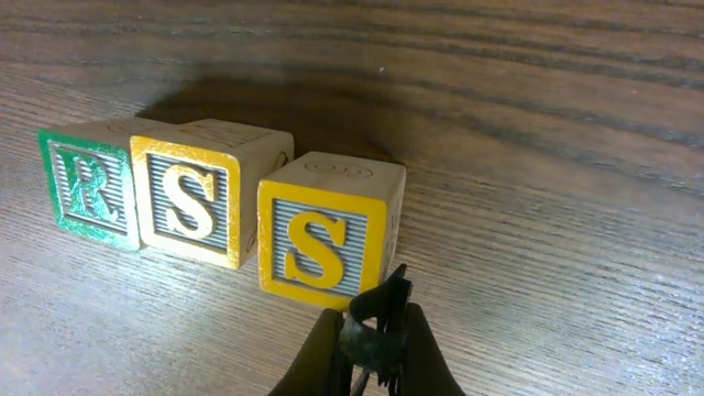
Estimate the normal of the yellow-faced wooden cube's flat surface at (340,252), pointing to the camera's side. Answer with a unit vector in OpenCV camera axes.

x=-0.23, y=0.31, z=-0.92

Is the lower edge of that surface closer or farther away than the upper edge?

farther away

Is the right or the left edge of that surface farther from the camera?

left

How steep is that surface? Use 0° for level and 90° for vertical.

2°

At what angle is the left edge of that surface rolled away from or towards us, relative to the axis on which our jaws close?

away by 13°

